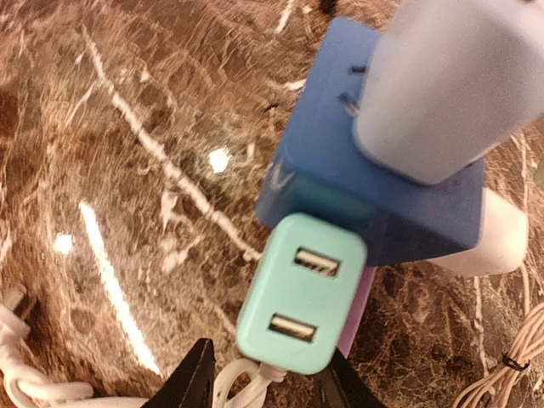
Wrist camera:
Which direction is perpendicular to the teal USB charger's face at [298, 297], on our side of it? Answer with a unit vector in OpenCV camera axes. x=0.06, y=-0.22, z=-0.97
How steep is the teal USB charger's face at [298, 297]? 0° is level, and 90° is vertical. 3 deg
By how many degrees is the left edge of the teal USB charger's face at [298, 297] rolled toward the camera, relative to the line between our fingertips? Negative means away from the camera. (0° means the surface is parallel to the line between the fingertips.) 3
